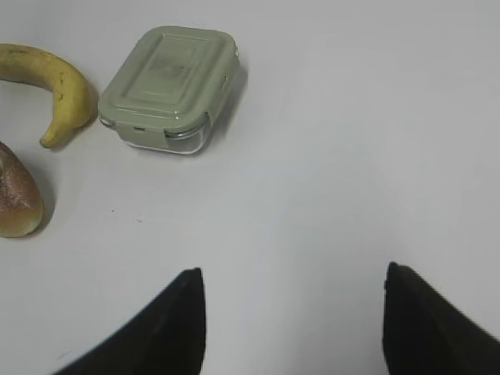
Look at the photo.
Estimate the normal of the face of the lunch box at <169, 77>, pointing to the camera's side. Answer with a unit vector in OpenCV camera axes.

(-0.13, -0.62, -0.77)

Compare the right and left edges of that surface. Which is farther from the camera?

Left

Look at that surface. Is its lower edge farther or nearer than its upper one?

Nearer

